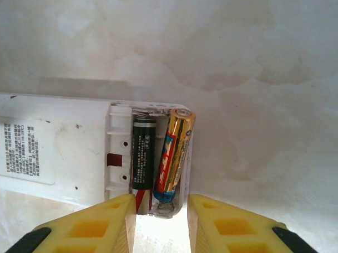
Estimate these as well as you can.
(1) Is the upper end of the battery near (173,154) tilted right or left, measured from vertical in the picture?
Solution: right
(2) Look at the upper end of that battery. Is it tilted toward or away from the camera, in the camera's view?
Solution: toward the camera
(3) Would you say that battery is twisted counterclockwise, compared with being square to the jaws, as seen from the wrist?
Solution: no
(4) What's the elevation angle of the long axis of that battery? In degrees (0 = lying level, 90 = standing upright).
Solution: 8 deg
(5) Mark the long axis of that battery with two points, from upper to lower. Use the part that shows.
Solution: (183,108) and (162,202)
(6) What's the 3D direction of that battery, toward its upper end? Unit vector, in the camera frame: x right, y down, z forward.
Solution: x=0.19, y=-0.93, z=-0.32
